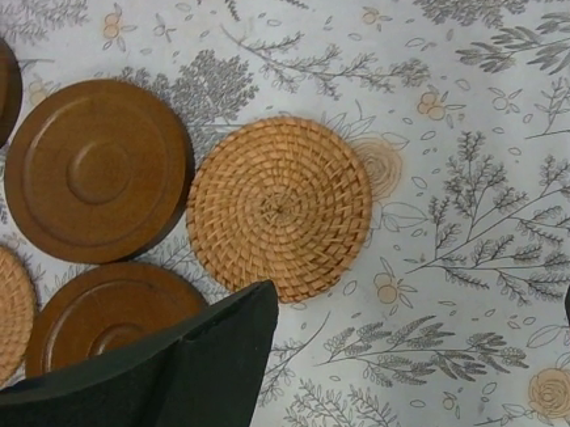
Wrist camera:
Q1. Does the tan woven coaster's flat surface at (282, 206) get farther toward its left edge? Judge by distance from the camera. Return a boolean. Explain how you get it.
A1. Normal (right, down, forward): (-0.32, -0.15, -0.93)
Result: True

